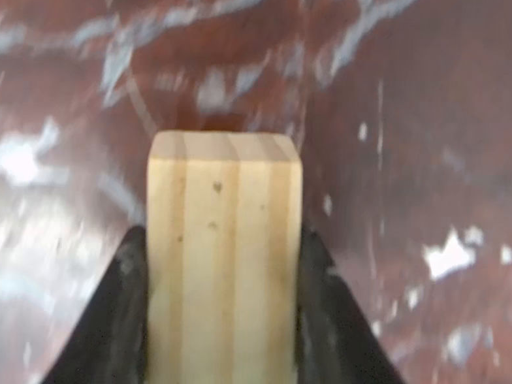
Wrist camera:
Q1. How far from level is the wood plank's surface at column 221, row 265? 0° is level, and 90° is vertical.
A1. 8 deg

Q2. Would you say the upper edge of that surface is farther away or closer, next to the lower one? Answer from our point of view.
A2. closer

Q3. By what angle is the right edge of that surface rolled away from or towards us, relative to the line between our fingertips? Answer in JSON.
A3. {"direction": "away", "degrees": 1}

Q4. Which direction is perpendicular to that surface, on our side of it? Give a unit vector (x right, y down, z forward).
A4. [0.11, 0.38, -0.92]

